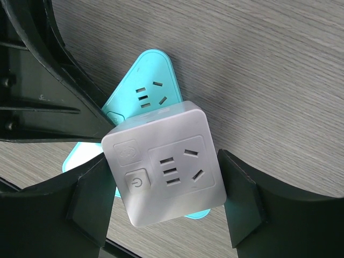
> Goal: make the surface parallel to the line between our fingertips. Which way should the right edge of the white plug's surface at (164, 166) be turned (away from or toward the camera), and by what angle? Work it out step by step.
Normal (right, down, forward): x=0.00, y=0.24, z=-0.97
Line between the fingertips: x=1.00, y=0.01, z=0.00
Result: 0°
